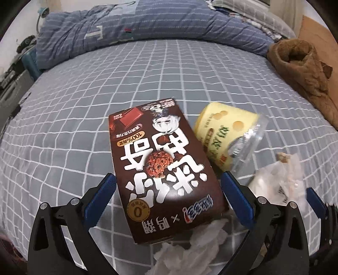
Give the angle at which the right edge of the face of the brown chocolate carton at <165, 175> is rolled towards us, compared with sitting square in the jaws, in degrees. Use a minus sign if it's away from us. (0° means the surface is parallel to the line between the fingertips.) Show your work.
Normal (right, down, forward): (-0.03, -0.53, -0.85)
Line between the fingertips: (1.00, 0.01, 0.02)
Result: 3

